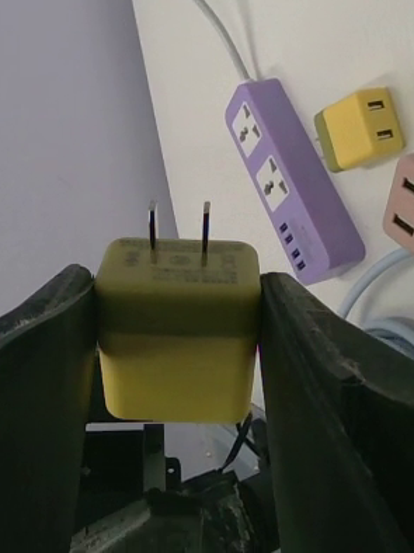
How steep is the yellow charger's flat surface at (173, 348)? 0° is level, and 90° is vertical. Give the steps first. Normal (right, down, forward): (-0.03, 0.57, -0.82)
Up: (-0.90, 0.25, -0.37)
Result: 62 degrees
